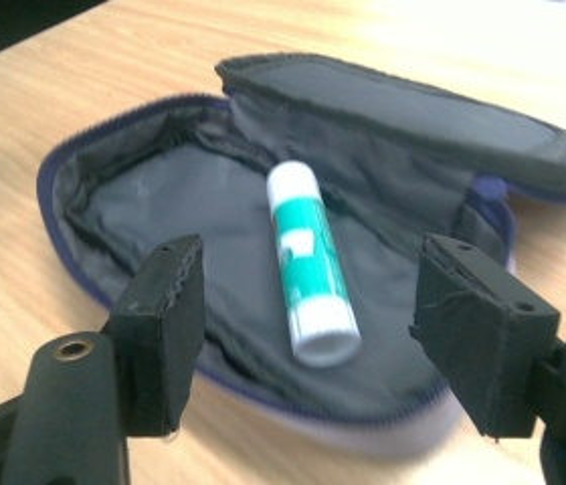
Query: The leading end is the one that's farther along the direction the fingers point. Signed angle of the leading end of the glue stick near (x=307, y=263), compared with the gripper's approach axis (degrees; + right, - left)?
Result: -8
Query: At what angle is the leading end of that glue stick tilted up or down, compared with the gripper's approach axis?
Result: 30° up
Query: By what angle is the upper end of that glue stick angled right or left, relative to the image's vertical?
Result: 12° left
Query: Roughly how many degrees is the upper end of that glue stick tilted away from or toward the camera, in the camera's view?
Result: 41° away from the camera
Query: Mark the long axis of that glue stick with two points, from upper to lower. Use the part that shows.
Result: (x=286, y=161) and (x=330, y=367)
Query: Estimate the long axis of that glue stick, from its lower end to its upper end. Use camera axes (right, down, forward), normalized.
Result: x=-0.13, y=-0.74, z=0.66
